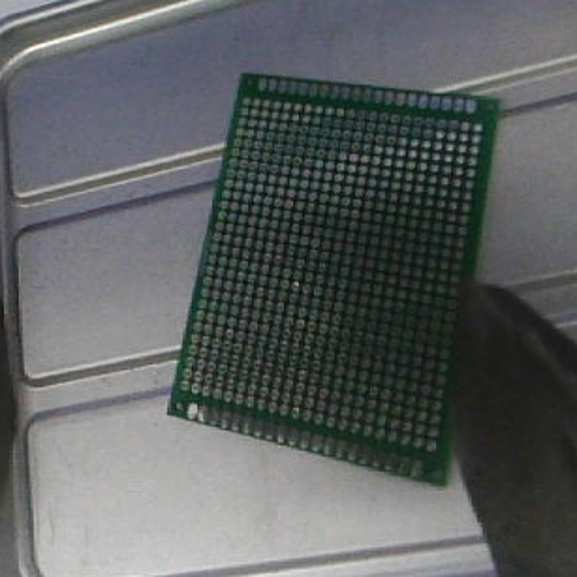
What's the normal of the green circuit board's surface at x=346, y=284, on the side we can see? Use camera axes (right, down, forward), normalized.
x=-0.25, y=-0.14, z=-0.96
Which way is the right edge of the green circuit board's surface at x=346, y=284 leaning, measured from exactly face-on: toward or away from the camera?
toward
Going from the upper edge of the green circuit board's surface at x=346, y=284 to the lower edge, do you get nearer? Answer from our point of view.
yes
